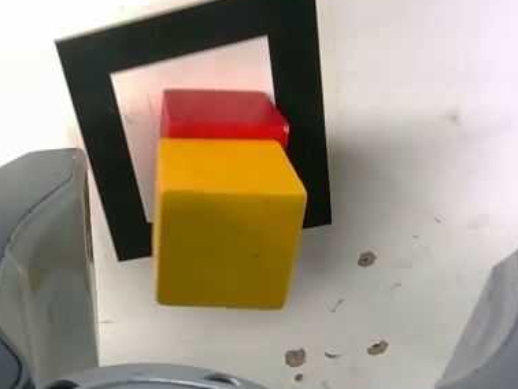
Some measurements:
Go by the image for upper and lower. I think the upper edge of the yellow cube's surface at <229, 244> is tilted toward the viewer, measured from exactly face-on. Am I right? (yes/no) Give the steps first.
Normal (right, down, forward): [0.16, 0.47, -0.87]
Result: yes
